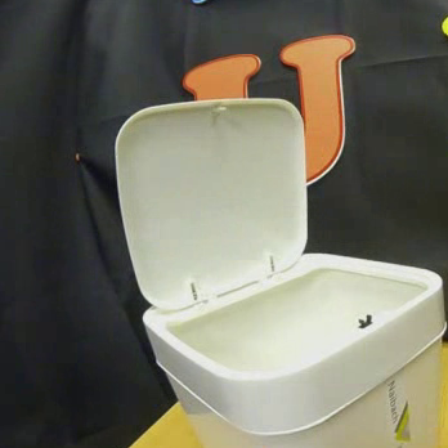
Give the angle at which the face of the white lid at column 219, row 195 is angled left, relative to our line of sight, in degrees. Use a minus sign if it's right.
-32
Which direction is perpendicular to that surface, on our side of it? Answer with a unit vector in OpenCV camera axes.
x=0.54, y=0.12, z=-0.83
